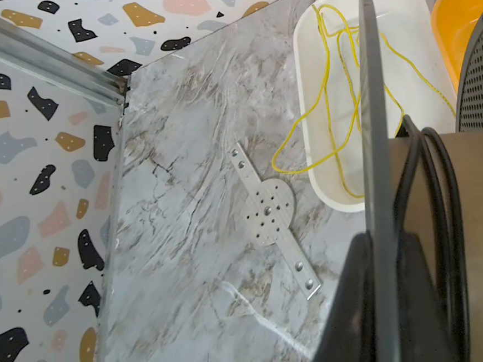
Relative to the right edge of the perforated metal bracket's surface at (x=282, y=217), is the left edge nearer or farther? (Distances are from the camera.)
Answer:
farther
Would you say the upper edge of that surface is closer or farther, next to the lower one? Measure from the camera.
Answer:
farther
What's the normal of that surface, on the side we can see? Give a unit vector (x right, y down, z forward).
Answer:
(-0.59, -0.22, -0.78)
